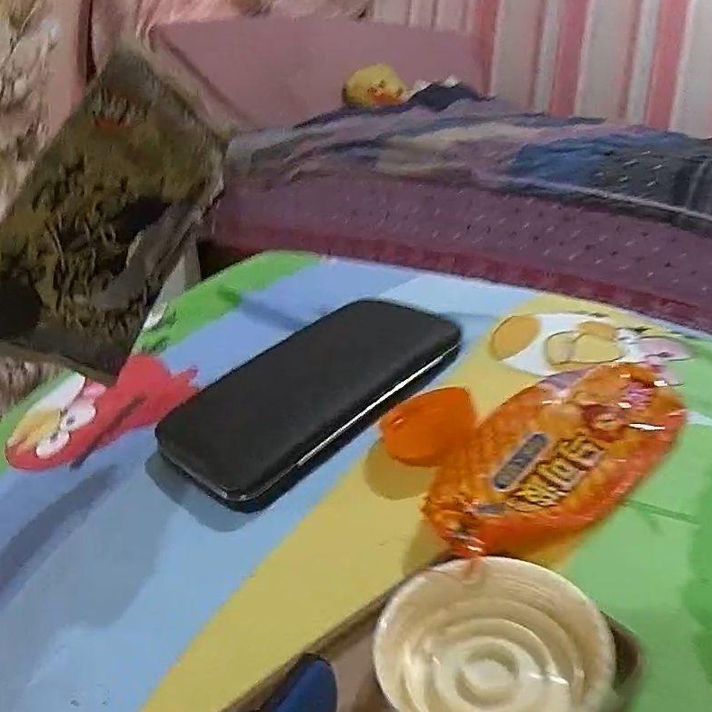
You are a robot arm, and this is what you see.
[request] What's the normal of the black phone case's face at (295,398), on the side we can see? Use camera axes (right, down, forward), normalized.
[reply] [-0.12, -0.86, -0.50]
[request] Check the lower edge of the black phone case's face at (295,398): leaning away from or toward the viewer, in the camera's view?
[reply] Toward the viewer
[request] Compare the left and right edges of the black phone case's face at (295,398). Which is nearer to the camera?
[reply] The right edge
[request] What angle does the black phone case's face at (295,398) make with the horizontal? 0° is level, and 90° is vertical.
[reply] 2°
